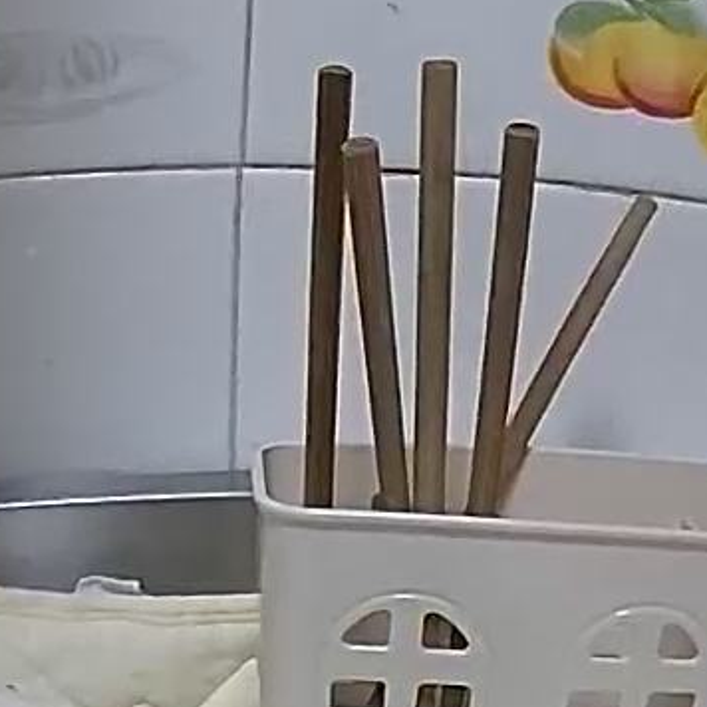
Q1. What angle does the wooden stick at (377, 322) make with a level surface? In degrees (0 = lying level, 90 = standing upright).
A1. 66 degrees

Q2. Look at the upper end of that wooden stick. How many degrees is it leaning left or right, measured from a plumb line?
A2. 8 degrees left

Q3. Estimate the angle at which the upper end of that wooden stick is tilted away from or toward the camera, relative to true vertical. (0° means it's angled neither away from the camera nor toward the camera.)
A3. 23 degrees toward the camera

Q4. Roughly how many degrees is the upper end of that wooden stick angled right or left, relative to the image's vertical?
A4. 6 degrees left

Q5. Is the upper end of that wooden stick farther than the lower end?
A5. nope

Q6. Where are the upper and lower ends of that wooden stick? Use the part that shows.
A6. (359, 135) and (395, 510)

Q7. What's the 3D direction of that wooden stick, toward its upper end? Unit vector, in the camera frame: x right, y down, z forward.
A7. (-0.09, -0.84, -0.54)

